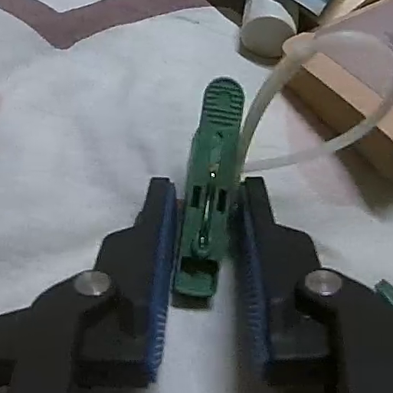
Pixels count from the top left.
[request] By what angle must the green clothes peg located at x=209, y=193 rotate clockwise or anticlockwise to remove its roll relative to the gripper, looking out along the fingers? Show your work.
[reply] Ends: upper x=227, y=77; lower x=190, y=308
Axis, lower to upper (right, down, forward): x=0.16, y=-0.97, z=0.21
Fingers: x=0.00, y=-0.50, z=0.86
Result: turn it anticlockwise by 12 degrees
